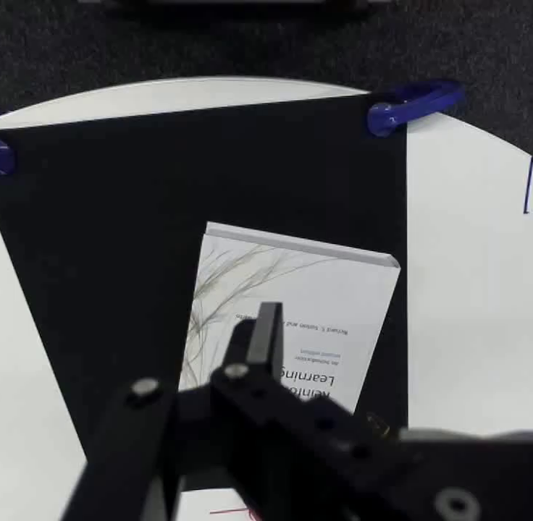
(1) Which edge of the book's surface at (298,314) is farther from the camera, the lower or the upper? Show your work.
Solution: Normal (right, down, forward): x=0.03, y=0.38, z=-0.92
Result: Lower
